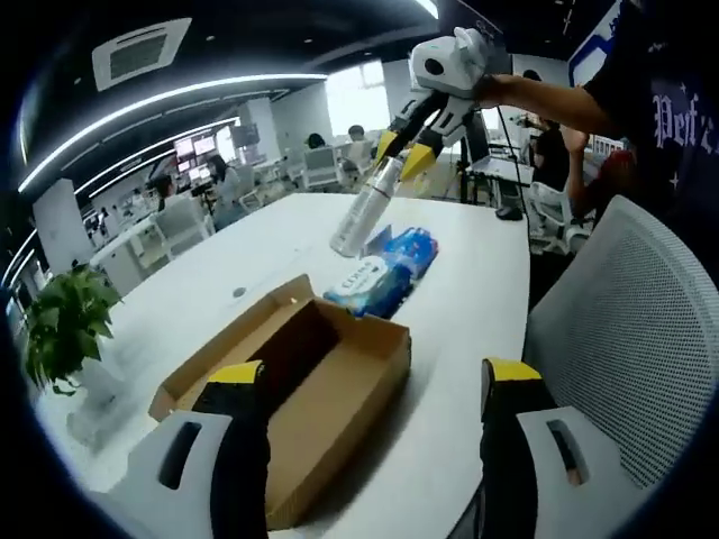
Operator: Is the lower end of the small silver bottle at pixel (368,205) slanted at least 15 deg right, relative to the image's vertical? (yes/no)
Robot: No
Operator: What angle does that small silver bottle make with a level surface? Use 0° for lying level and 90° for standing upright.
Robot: 47 deg
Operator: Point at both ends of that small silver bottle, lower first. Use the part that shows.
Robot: (341,254) and (397,158)
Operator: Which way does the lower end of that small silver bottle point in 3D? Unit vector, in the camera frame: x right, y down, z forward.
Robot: x=-0.50, y=0.84, z=0.21
